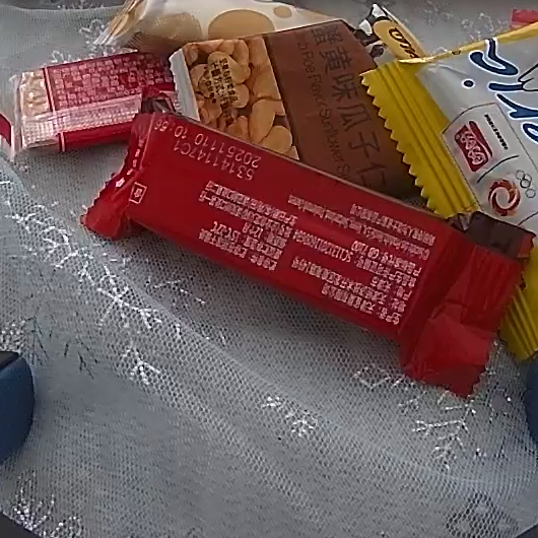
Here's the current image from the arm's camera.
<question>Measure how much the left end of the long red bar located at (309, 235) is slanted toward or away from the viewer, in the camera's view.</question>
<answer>14° away</answer>
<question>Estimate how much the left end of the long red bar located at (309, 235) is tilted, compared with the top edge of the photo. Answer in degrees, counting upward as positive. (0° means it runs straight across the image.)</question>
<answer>24</answer>
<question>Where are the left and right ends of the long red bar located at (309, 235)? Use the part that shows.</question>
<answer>(113, 148) and (506, 320)</answer>
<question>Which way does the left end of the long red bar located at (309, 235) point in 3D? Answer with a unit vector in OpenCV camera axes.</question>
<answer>(-0.88, -0.40, 0.25)</answer>
